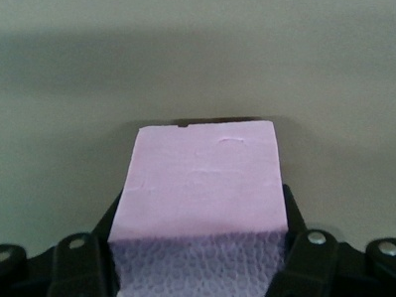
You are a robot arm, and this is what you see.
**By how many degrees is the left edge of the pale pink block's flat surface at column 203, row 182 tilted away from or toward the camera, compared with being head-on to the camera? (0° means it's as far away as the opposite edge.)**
5° away from the camera

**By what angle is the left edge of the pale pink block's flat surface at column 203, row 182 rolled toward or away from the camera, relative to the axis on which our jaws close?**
1° away from the camera

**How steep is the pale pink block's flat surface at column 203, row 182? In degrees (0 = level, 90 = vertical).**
79°

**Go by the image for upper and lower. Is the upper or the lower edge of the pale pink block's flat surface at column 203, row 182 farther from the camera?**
the upper edge

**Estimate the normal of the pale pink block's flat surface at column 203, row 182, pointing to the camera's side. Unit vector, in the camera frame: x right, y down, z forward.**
[-0.07, -0.78, -0.62]

